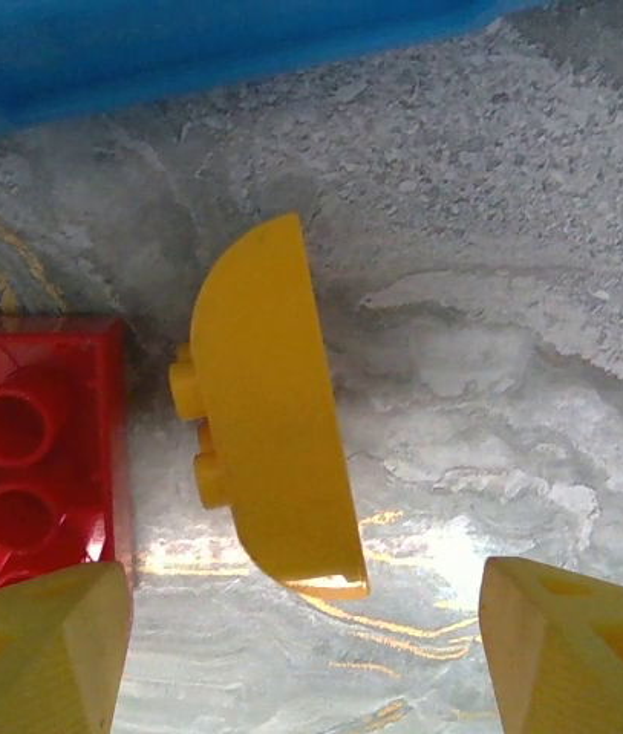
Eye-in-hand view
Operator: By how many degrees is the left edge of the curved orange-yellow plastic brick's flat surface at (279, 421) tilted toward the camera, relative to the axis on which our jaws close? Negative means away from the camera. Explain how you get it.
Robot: Normal (right, down, forward): [0.15, 0.23, -0.96]
Line between the fingertips: [1.00, 0.00, 0.01]
Result: 8
